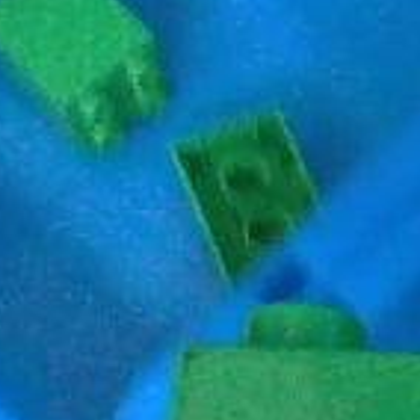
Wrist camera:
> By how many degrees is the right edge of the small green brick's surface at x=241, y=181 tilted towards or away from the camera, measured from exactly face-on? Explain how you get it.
Normal (right, down, forward): x=-0.05, y=-0.41, z=-0.91
Result: towards by 1 deg
